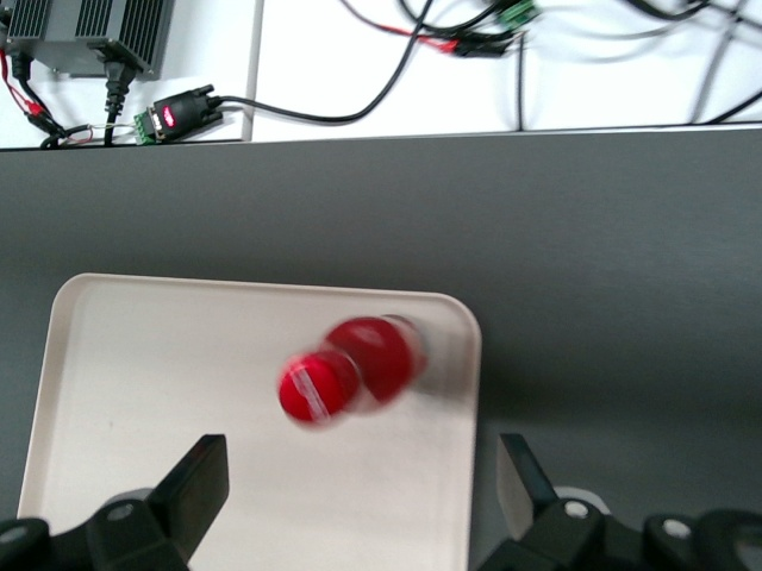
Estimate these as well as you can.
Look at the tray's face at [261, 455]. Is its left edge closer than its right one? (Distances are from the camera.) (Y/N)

N

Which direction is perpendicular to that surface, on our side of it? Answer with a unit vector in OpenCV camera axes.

[-0.21, -0.14, -0.97]

